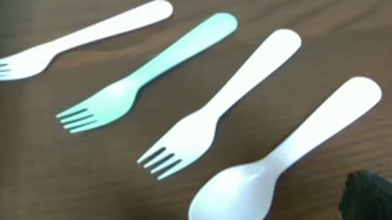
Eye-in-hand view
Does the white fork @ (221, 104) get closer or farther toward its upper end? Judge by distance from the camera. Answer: farther
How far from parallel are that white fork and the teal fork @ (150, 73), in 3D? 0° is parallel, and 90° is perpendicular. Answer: 6°
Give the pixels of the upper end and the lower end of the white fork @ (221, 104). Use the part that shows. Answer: (291, 31) and (151, 177)
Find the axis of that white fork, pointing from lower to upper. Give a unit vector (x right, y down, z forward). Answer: [0.61, -0.61, 0.50]
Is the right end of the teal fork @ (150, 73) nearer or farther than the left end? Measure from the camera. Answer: farther
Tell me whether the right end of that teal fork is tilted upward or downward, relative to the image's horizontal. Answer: upward
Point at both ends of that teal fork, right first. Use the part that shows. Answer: (232, 14) and (67, 131)
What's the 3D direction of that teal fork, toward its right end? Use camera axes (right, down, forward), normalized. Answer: [0.69, -0.56, 0.47]
